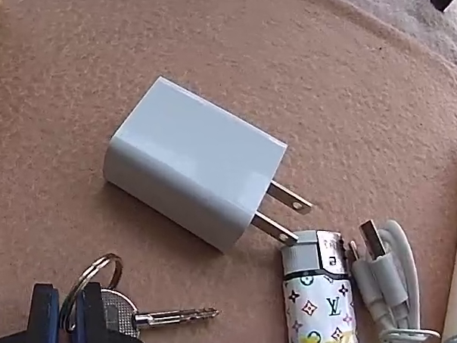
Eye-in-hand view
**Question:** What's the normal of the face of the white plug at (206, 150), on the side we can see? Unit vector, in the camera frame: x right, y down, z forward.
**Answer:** (0.27, -0.48, -0.84)

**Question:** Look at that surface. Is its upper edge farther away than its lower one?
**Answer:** yes

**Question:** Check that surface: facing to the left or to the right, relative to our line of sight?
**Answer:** to the right

